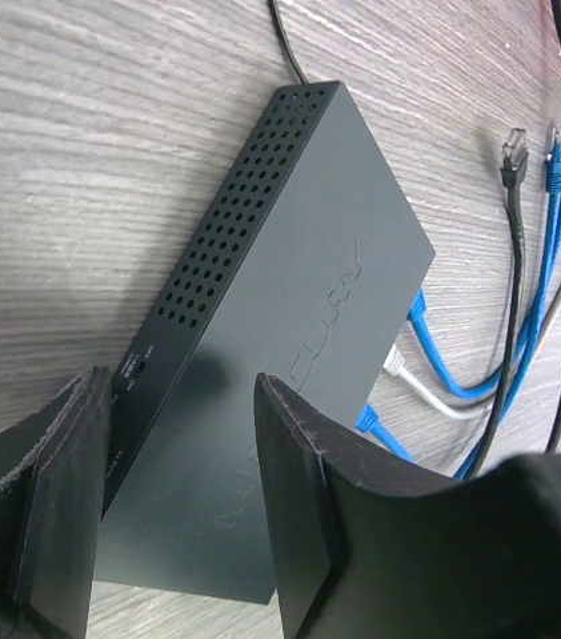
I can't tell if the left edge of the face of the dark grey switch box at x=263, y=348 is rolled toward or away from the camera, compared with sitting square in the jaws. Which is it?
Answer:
Toward
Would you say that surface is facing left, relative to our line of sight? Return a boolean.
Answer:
False
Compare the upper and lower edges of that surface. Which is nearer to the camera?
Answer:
Upper
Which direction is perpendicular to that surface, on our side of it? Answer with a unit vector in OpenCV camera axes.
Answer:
[0.73, 0.22, -0.65]
